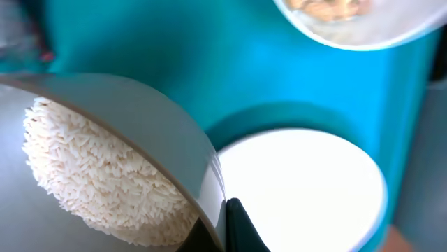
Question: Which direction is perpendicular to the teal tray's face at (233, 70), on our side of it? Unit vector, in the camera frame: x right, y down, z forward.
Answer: [0.01, 0.42, -0.91]

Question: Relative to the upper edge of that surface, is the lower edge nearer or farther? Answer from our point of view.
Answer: farther

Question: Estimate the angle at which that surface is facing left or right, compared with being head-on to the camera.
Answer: 3° right

